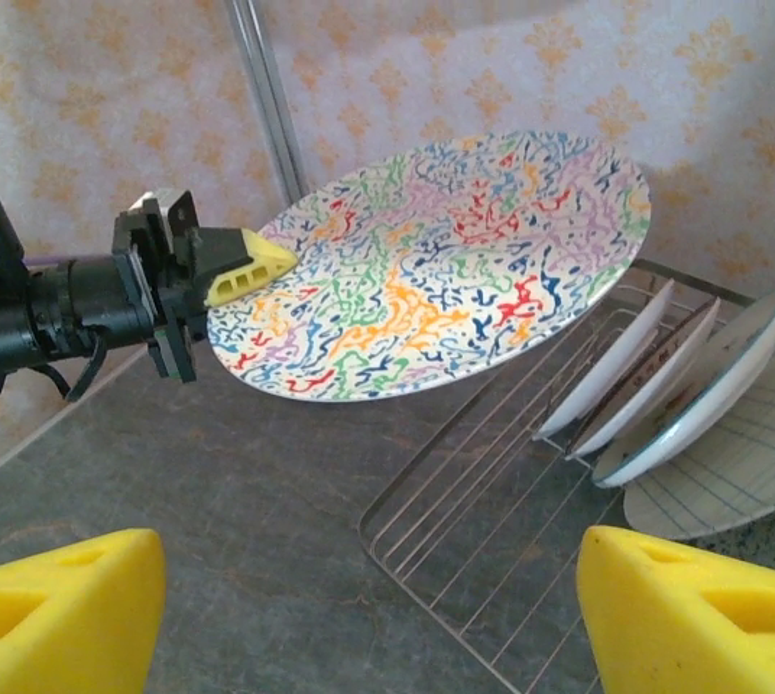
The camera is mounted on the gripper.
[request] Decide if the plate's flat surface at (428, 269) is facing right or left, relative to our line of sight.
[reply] left
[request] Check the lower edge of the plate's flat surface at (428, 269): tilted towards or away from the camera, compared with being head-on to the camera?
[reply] towards
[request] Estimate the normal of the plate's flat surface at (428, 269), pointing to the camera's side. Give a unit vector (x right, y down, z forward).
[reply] (-0.32, -0.73, -0.61)
